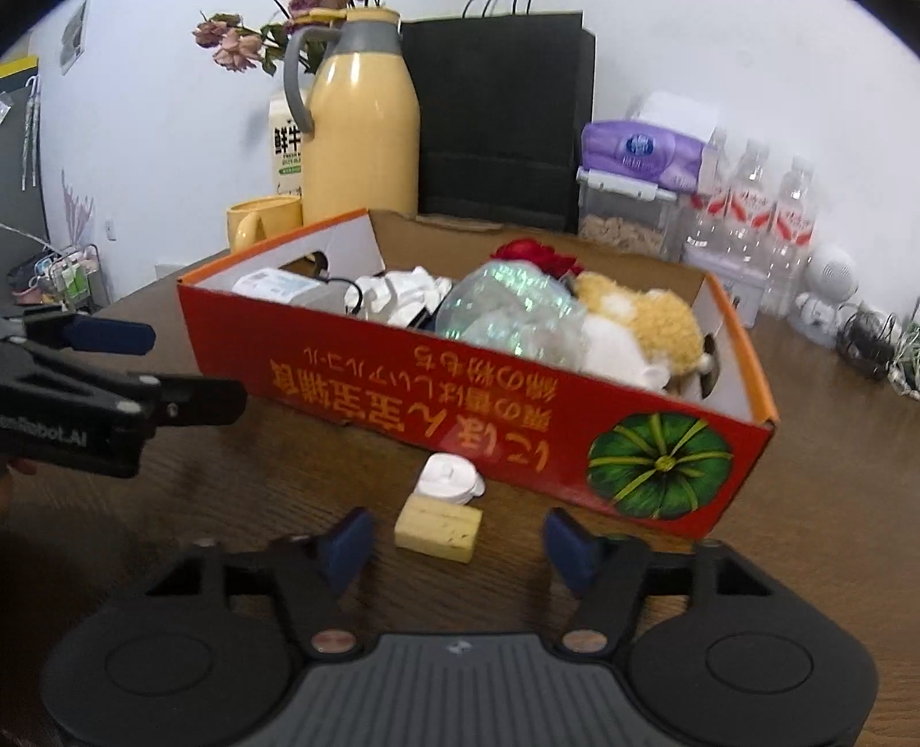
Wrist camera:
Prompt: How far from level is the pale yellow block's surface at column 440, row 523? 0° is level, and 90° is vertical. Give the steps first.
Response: Normal (right, down, forward): [0.07, -0.82, -0.56]
Up: [0.05, -0.85, -0.52]
Result: 3°

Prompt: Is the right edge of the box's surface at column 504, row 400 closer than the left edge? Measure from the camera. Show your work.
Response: Normal (right, down, forward): [-0.39, 0.51, -0.77]
Result: yes

